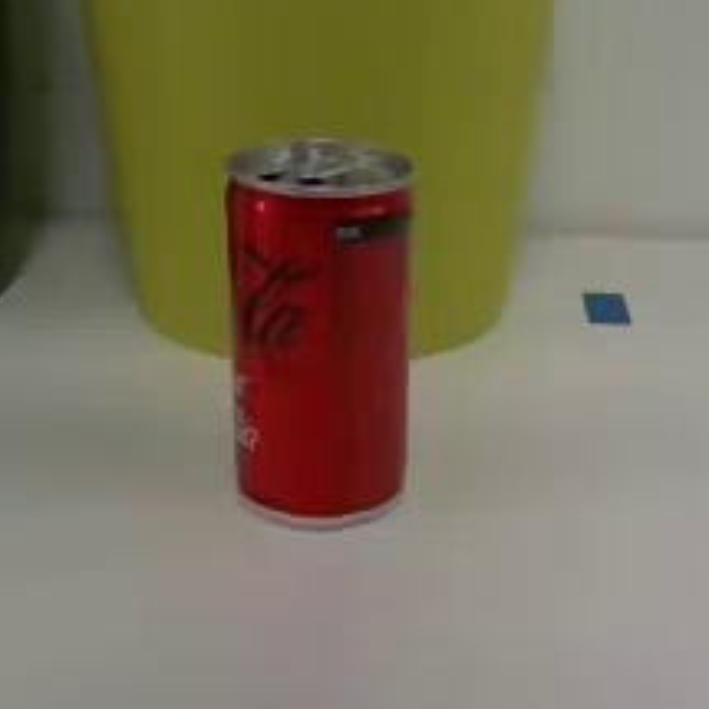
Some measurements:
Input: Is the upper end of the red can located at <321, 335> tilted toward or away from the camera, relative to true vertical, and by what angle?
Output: Toward the camera by 2°.
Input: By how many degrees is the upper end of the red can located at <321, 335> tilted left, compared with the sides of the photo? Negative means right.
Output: 4
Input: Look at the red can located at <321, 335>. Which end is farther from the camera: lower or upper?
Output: The lower end.
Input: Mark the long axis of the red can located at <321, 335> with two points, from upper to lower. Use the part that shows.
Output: <309, 140> and <333, 525>
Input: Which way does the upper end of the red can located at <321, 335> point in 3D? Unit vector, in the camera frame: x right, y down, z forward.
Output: x=-0.04, y=-0.90, z=-0.43
